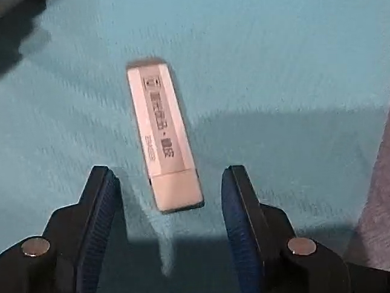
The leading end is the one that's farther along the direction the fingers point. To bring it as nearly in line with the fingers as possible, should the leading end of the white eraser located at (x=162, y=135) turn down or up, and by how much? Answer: Turn it down by 47 degrees
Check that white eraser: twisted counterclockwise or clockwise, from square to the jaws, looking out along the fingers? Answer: Counterclockwise
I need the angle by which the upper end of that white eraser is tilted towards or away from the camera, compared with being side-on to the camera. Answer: Away by 20 degrees
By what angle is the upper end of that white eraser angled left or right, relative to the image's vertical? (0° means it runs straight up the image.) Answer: Left by 14 degrees
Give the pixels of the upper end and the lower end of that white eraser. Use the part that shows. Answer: (x=143, y=59) and (x=182, y=210)
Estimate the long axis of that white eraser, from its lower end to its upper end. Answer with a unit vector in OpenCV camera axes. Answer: x=-0.27, y=-0.92, z=0.28
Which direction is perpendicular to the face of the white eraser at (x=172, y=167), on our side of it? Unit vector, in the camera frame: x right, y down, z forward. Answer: x=0.04, y=-0.22, z=-0.98
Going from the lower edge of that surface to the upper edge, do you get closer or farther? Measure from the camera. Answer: Farther
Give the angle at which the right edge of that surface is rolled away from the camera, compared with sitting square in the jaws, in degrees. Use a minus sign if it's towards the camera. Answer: -2
